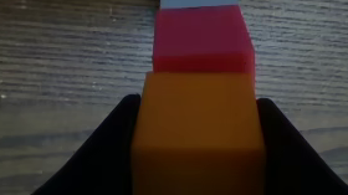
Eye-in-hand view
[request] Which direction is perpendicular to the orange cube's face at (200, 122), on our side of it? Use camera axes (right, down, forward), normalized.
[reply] (-0.03, -0.74, -0.67)
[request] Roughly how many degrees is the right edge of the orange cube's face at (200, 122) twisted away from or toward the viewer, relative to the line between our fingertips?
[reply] 1° away from the viewer.
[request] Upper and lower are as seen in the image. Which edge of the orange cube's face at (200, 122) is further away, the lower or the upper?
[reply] The upper edge.
